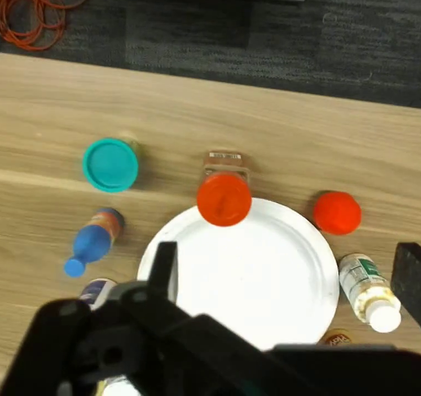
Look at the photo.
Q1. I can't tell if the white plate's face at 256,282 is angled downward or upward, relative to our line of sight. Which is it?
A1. Downward

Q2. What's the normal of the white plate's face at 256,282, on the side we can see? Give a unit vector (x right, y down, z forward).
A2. x=-0.06, y=0.31, z=-0.95

